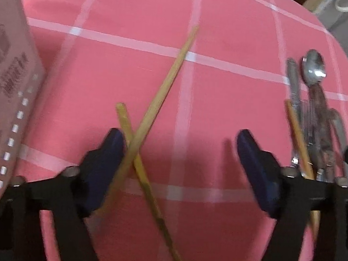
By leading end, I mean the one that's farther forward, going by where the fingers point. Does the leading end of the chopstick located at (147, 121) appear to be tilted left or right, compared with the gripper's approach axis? Right.
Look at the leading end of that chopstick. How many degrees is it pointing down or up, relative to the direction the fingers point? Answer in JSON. {"direction": "up", "degrees": 39}
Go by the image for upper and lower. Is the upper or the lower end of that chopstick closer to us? Lower.
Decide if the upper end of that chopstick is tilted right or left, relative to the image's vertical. Right.
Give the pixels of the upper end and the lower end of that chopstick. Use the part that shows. (197, 26) and (100, 215)
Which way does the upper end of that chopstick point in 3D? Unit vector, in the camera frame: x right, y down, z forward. (0.38, -0.86, 0.34)
